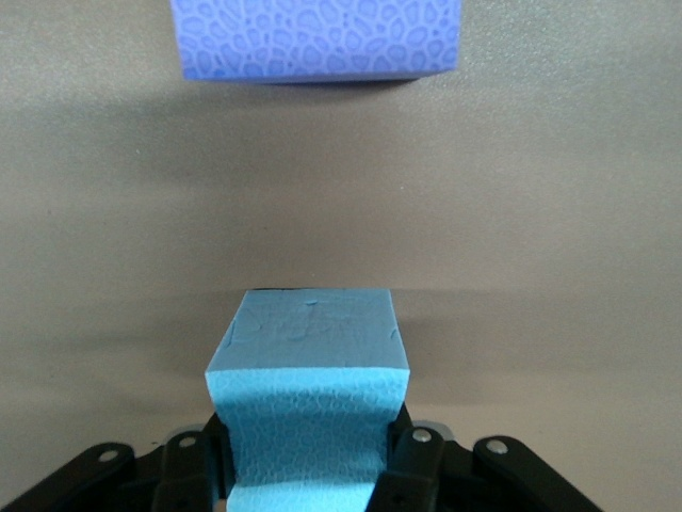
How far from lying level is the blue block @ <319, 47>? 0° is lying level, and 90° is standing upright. 2 degrees
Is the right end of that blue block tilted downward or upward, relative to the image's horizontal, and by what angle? 0 degrees
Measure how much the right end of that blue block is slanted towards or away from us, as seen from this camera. 8 degrees towards
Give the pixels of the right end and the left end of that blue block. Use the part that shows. <457, 47> and <178, 48>
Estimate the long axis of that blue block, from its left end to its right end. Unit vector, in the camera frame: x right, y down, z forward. x=1.00, y=0.03, z=-0.08
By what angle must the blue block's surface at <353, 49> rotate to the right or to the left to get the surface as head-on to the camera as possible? turn it 5 degrees right
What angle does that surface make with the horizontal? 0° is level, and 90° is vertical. 7 degrees
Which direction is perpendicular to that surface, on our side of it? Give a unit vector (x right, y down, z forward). x=-0.11, y=0.45, z=-0.89
